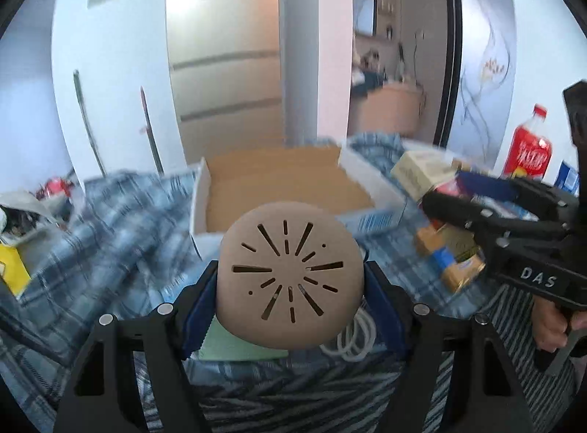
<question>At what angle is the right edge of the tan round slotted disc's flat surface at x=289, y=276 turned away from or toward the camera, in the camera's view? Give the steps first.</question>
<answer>Normal (right, down, forward): [0.07, -0.48, -0.87]
Result: 3° away from the camera</answer>
